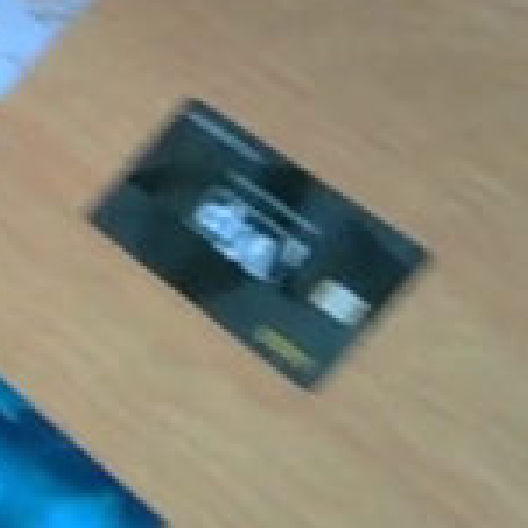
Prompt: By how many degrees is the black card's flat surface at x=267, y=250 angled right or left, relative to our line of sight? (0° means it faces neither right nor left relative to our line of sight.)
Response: Left by 8°.

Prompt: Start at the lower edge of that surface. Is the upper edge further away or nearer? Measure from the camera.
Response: Further away.

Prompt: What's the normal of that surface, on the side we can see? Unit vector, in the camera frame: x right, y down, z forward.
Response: (-0.14, -0.30, -0.94)

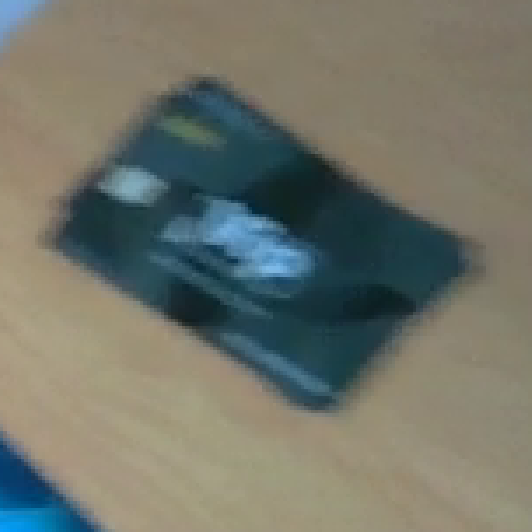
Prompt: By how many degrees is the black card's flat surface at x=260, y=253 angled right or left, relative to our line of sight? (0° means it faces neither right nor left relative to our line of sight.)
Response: Left by 5°.

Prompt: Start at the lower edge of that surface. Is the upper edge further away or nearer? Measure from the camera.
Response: Further away.

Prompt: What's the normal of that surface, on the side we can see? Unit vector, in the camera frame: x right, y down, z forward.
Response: (-0.08, -0.34, -0.94)

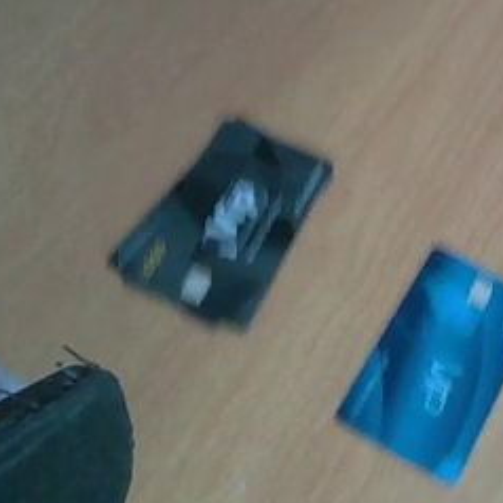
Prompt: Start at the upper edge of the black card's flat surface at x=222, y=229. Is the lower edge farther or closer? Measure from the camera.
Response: Closer.

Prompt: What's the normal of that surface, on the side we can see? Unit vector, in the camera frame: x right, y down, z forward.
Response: (-0.04, -0.37, -0.93)

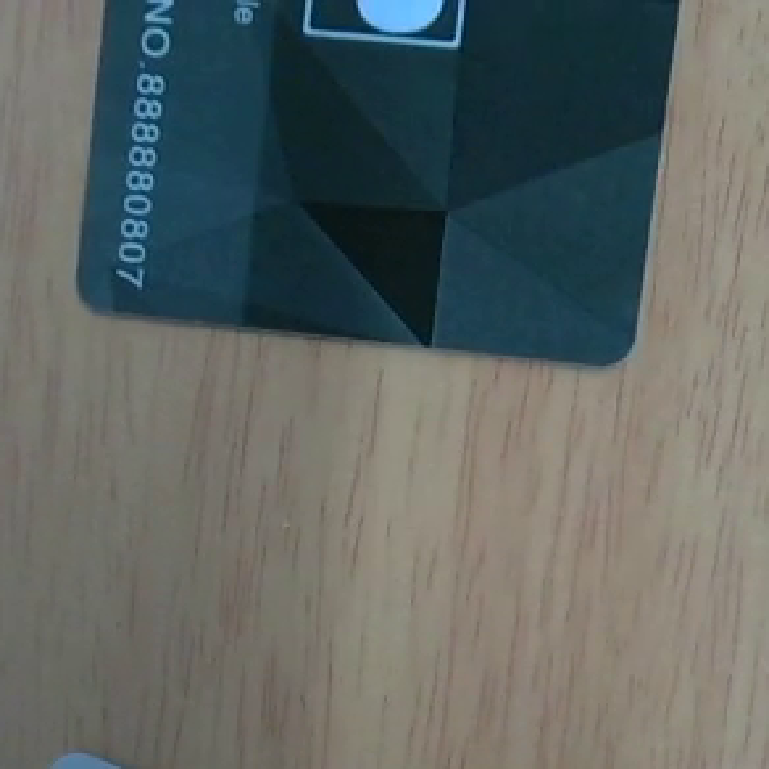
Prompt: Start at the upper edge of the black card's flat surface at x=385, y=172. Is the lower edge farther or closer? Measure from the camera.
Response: Closer.

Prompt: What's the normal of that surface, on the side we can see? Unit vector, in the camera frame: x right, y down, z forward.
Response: (-0.25, -0.17, -0.95)

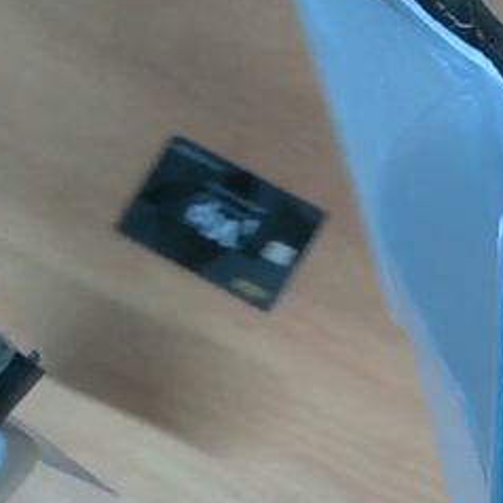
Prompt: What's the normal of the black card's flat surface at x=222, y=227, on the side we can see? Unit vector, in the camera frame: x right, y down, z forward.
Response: (-0.32, -0.23, -0.92)

